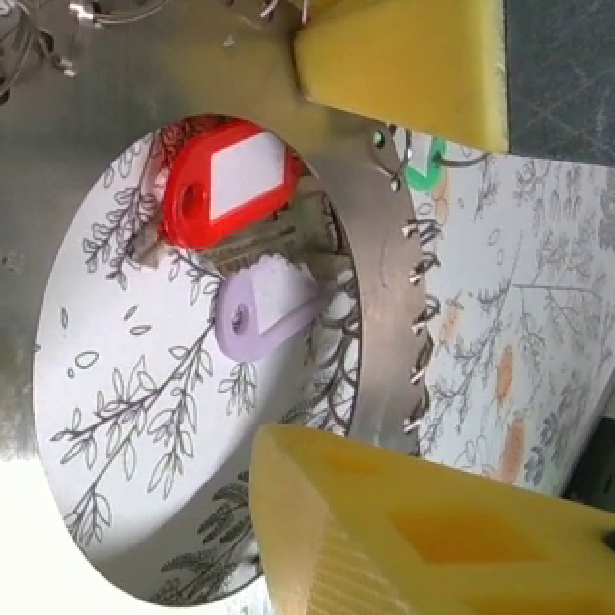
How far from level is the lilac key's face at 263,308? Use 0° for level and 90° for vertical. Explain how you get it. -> Normal (right, down, forward): [0.87, 0.18, -0.47]
Up: [0.88, 0.15, -0.46]
Result: 2°
